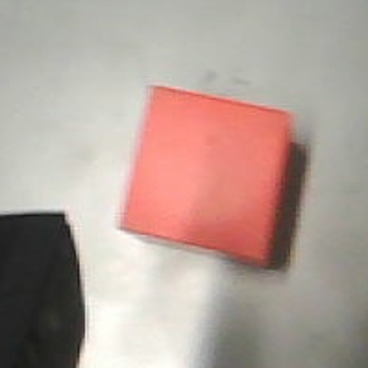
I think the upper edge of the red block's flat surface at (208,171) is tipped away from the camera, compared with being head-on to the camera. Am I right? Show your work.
Normal (right, down, forward): [-0.11, -0.16, -0.98]
Result: yes

